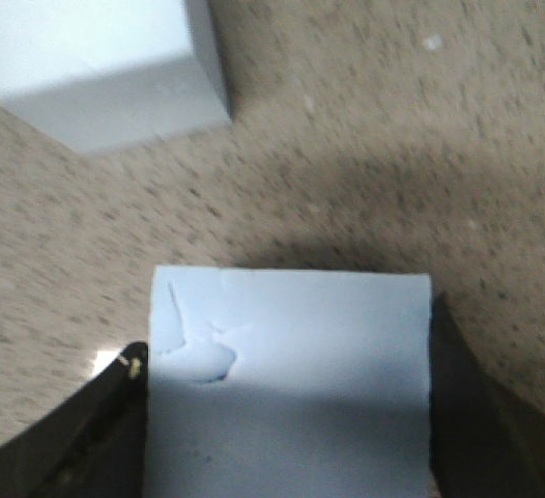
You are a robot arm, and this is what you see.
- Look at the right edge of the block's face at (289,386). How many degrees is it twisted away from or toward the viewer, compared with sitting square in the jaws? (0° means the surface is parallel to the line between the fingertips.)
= away by 1 degree
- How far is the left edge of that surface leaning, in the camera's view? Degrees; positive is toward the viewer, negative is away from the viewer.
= 1
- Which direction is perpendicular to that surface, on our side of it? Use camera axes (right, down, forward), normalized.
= x=-0.01, y=-0.19, z=-0.98
